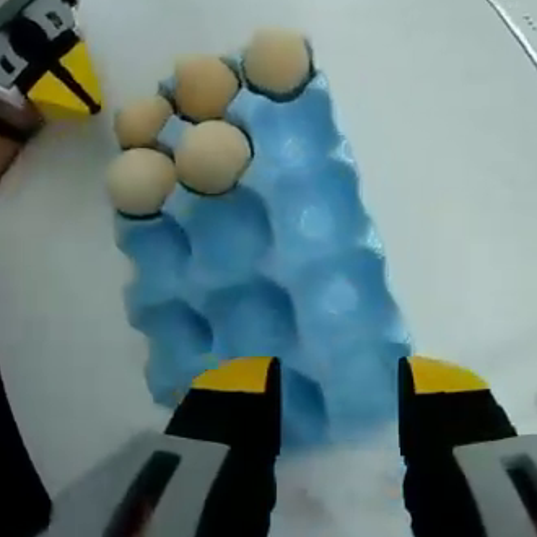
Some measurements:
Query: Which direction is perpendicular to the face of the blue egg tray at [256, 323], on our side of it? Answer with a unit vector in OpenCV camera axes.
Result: x=-0.24, y=-0.08, z=-0.97
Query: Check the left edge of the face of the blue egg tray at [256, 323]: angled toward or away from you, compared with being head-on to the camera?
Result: Away
